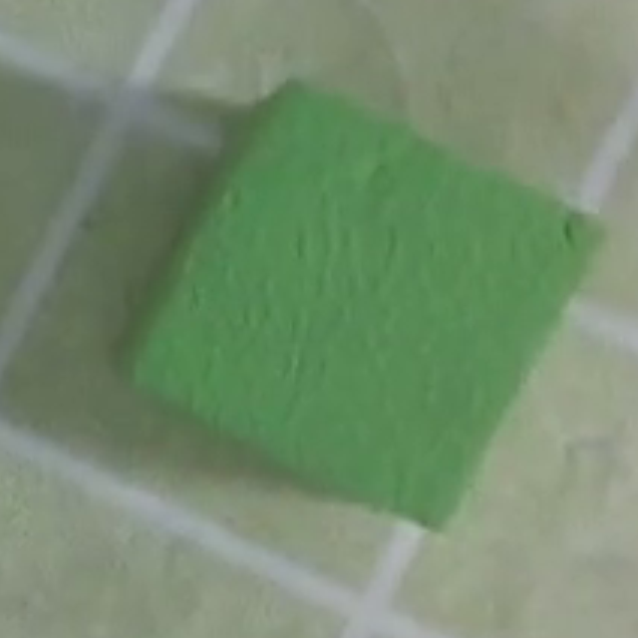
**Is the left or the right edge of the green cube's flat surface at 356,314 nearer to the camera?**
the left edge

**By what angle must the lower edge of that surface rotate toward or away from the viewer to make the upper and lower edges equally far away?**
turn it 3° away from the viewer

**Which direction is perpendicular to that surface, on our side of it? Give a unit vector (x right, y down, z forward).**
x=0.13, y=-0.04, z=-0.99

